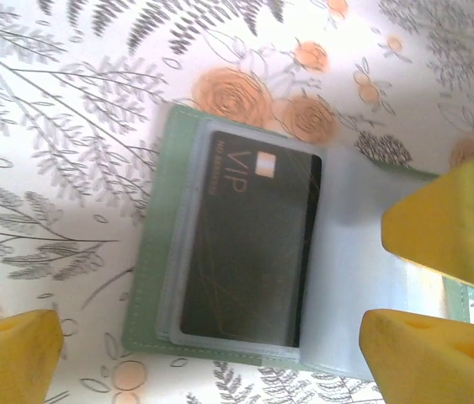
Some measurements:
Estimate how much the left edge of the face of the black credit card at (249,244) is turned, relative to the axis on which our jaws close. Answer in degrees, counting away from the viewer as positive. -9
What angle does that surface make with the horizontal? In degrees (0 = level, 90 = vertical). 3 degrees
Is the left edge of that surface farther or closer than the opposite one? closer
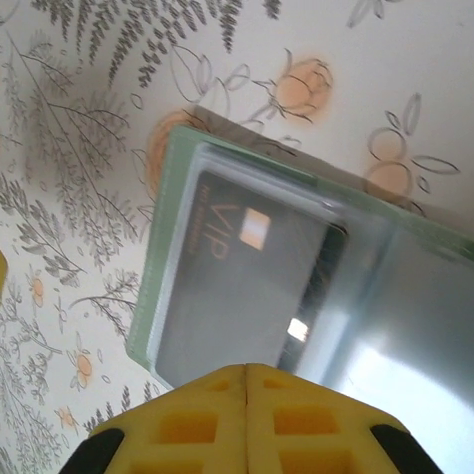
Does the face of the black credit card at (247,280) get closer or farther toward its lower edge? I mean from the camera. farther
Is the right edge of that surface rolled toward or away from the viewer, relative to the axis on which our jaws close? toward
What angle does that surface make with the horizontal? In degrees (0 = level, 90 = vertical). 1 degree
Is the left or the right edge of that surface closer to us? right
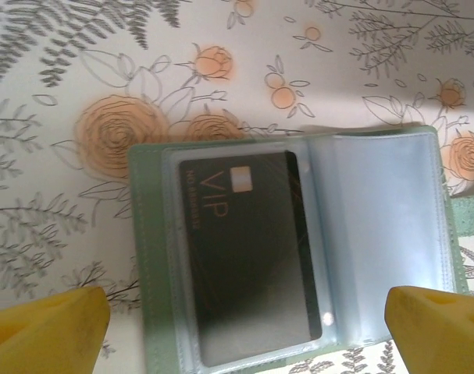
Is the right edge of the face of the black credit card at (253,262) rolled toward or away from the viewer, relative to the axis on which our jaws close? away
